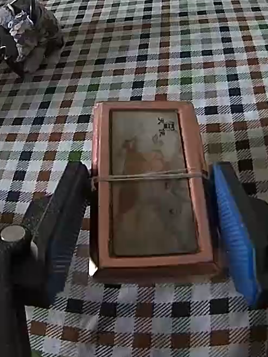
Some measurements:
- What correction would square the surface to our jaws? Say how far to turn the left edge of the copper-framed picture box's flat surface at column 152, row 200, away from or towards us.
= 0 degrees
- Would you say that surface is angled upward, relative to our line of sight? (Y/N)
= Y
